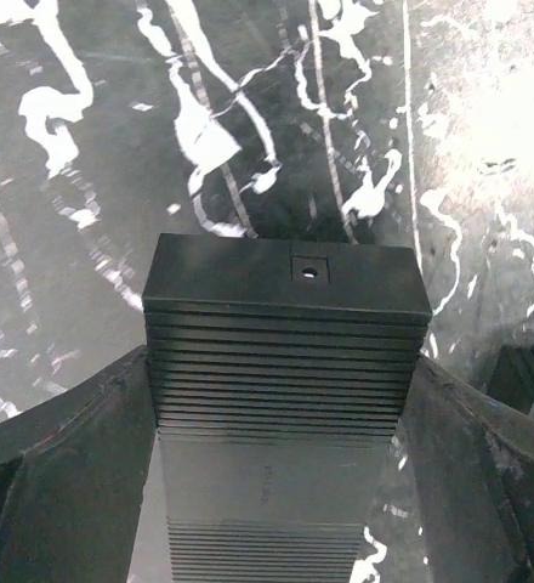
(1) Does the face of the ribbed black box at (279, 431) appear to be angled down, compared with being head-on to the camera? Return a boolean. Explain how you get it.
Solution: Normal (right, down, forward): (-0.04, 0.57, -0.82)
Result: True
